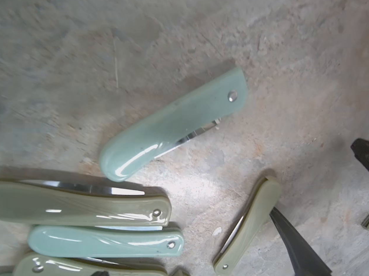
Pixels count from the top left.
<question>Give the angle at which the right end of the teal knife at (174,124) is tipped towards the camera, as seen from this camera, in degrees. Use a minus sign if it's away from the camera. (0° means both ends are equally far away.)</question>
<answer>-6</answer>
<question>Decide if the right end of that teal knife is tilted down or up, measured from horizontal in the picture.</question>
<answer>up</answer>
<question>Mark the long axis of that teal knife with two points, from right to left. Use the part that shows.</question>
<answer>(246,81) and (100,169)</answer>
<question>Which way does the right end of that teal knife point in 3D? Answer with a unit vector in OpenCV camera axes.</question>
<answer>x=0.86, y=-0.50, z=0.11</answer>
